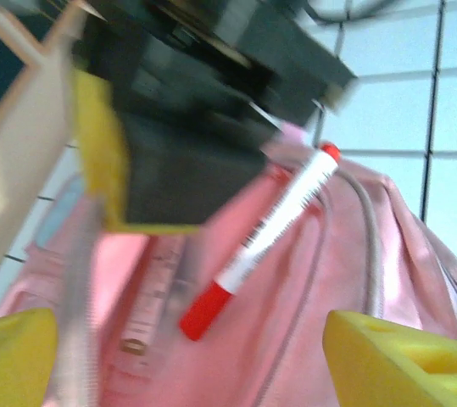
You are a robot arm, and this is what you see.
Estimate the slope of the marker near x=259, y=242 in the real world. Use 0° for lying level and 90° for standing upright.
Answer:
13 deg
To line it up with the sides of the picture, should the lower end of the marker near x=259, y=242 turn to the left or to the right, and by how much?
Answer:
turn it 39 deg to the right
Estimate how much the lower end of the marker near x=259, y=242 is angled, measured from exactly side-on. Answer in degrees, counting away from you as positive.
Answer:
6
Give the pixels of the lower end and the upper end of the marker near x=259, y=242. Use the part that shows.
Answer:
x=185, y=334 and x=336, y=146
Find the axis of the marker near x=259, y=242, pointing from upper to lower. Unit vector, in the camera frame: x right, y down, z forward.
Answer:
(-0.61, 0.79, 0.06)
